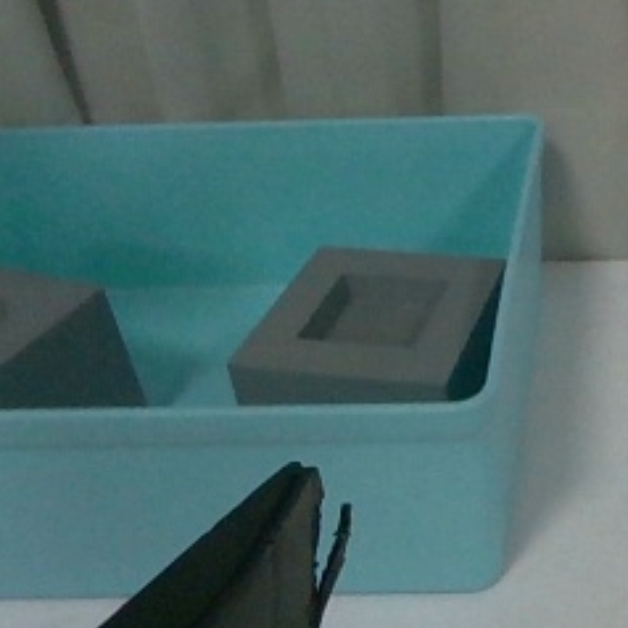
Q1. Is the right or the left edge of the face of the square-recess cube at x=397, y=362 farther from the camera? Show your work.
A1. Normal (right, down, forward): (-0.17, -0.80, -0.57)
Result: left

